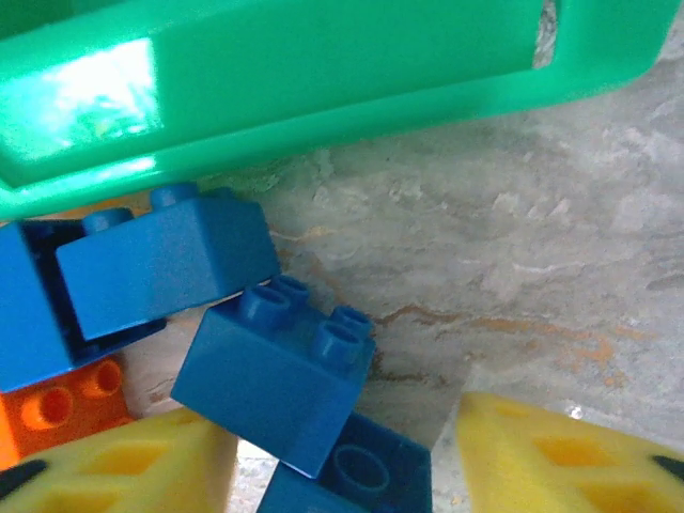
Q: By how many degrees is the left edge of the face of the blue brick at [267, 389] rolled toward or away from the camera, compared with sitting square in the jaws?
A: 8 degrees away.
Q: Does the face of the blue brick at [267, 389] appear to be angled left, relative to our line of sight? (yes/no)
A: Yes.
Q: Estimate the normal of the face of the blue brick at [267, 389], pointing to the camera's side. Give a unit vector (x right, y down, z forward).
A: [-0.14, 0.02, -0.99]
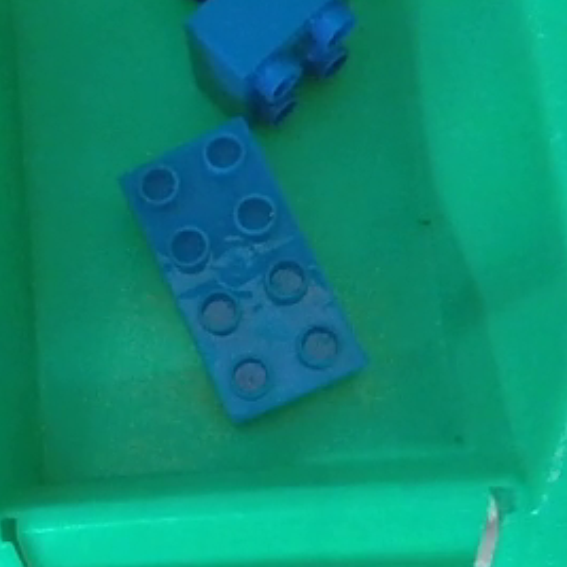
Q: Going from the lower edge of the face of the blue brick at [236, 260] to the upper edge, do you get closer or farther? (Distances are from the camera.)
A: Farther.
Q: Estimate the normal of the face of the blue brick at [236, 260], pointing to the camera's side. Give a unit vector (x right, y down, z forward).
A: [-0.01, -0.17, -0.99]
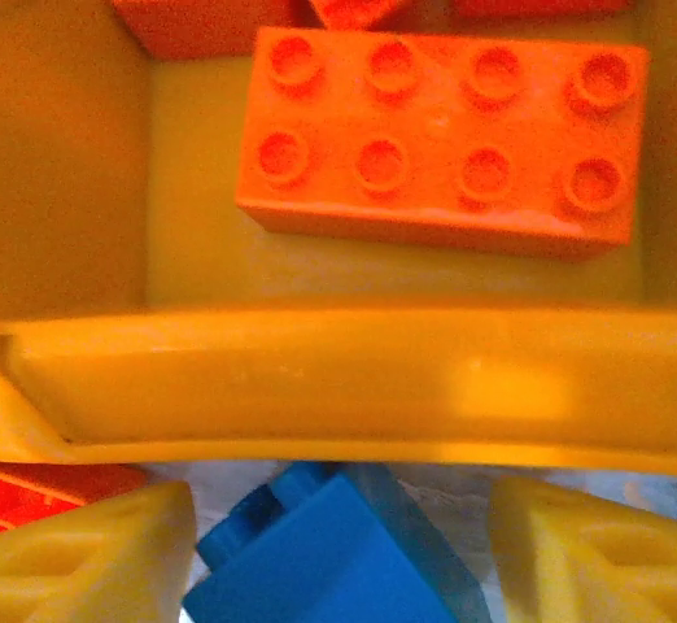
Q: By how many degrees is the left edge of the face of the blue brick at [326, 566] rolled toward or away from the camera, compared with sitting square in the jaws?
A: 7 degrees away.
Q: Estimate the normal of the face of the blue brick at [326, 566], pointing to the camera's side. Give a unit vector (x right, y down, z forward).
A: [-0.12, -0.09, -0.99]
